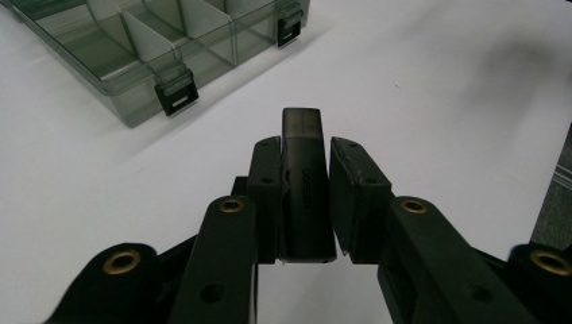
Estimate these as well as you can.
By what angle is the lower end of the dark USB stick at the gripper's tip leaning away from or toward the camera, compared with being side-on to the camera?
Toward by 31°
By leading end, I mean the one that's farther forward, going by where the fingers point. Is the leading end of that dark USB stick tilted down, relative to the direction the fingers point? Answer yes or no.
No
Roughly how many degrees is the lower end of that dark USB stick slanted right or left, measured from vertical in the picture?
Right by 3°
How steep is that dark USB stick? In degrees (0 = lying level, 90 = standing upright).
3°
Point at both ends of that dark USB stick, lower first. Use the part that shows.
x=309, y=262 and x=300, y=107
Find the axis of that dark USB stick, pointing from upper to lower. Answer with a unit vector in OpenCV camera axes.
(0.02, 0.84, -0.55)
